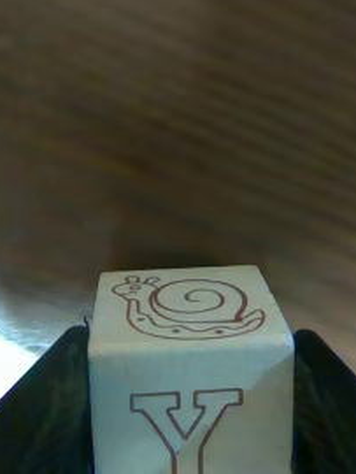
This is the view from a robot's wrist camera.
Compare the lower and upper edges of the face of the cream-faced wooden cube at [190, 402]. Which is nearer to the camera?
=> Upper.
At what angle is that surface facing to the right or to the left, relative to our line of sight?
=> Right by 3 deg.
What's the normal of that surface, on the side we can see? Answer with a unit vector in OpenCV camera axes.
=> x=0.03, y=0.26, z=-0.96
